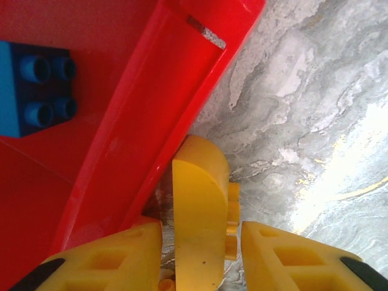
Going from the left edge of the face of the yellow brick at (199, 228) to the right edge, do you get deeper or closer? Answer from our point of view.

closer

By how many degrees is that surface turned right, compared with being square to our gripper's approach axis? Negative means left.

-8

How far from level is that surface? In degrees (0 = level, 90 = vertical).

1 degree

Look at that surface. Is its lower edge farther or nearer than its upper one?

farther

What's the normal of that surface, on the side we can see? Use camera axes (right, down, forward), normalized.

[-0.17, 0.30, -0.94]

